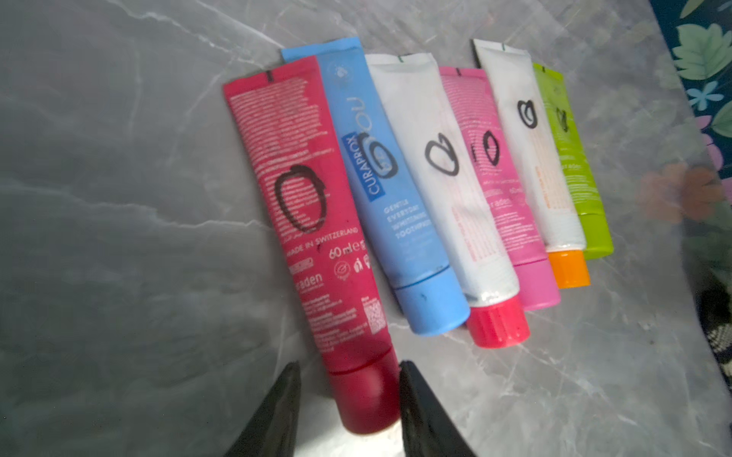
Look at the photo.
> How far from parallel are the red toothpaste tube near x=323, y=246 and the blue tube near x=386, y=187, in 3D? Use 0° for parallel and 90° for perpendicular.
3 degrees
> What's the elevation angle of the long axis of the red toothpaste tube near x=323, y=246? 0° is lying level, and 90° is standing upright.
3 degrees
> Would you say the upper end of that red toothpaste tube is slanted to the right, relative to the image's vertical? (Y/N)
N
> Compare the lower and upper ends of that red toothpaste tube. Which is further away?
upper
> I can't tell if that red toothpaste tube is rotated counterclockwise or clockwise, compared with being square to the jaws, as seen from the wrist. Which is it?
CCW
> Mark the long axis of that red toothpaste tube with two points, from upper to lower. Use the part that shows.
x=265, y=68 and x=382, y=429
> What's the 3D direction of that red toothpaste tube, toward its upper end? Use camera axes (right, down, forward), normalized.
[-0.34, -0.93, 0.12]
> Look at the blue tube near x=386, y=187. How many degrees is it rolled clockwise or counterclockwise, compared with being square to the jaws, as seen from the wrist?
CCW by 26 degrees
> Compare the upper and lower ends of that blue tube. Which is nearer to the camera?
lower
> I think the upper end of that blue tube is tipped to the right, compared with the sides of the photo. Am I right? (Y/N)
N
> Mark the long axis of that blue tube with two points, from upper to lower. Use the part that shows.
x=321, y=25 and x=444, y=332
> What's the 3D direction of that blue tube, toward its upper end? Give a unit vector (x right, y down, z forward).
[-0.37, -0.92, 0.16]
